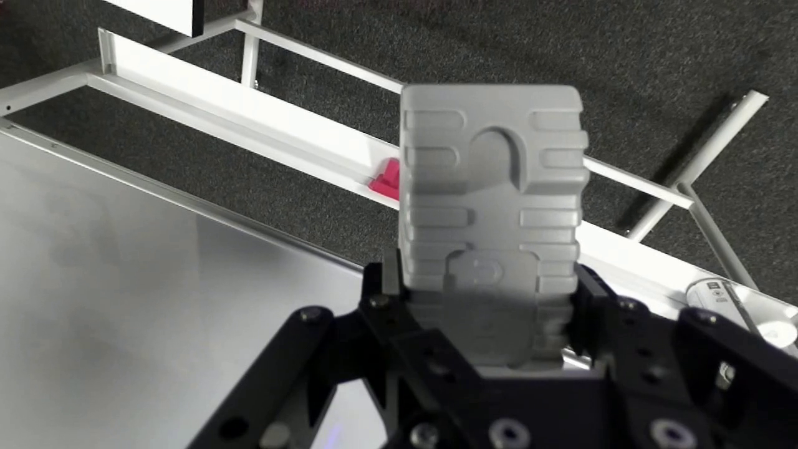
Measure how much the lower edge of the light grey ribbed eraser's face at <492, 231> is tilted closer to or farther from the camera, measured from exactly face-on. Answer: Farther by 11 degrees.
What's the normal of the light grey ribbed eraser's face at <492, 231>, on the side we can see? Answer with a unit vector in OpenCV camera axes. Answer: (0.04, 0.17, -0.98)
